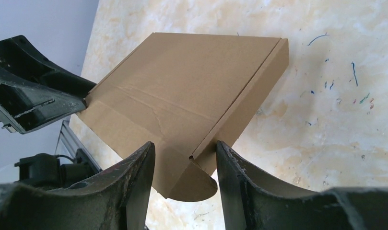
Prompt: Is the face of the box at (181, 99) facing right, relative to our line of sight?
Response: No.

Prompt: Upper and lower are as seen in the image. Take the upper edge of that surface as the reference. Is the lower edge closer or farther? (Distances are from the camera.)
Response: Closer.

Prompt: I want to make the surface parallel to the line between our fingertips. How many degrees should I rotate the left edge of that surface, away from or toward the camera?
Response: Turn it 24° toward the camera.

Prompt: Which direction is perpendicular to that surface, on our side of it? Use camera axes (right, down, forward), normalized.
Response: [-0.38, -0.58, -0.72]

